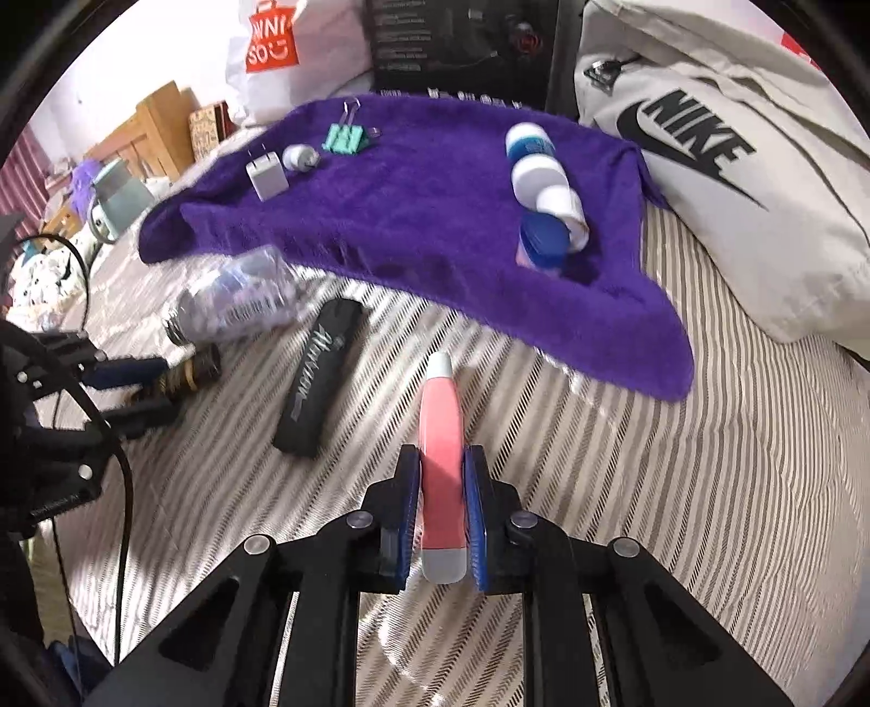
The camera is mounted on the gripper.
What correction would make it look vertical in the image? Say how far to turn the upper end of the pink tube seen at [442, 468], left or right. Turn it right by 2°
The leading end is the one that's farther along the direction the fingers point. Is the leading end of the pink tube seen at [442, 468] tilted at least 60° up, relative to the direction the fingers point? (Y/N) N
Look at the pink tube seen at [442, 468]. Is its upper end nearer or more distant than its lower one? More distant
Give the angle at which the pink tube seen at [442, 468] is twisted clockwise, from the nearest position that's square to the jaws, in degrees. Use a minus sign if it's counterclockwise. -2
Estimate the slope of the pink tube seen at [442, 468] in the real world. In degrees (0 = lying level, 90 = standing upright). 1°
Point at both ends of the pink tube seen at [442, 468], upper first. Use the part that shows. [438, 351] and [445, 584]
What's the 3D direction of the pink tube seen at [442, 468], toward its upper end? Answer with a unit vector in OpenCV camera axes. x=-0.02, y=-0.88, z=0.47
